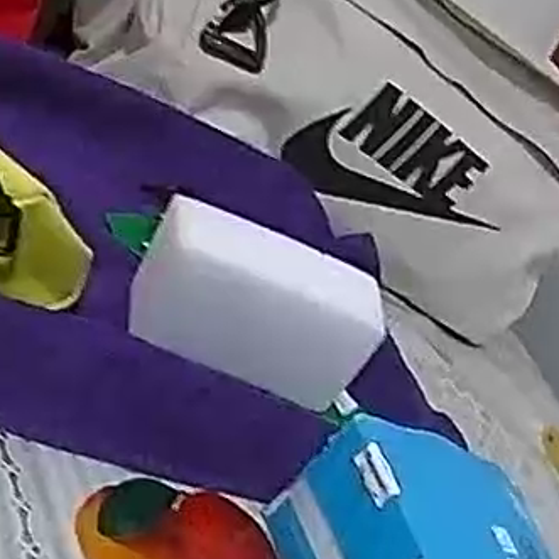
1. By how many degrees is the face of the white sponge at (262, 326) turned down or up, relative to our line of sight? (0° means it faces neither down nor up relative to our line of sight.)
Down by 39°
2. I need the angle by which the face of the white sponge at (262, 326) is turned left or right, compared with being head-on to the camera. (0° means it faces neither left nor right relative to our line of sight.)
Right by 5°
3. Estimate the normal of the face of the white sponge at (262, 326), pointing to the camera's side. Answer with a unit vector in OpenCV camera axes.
(0.09, 0.60, -0.80)
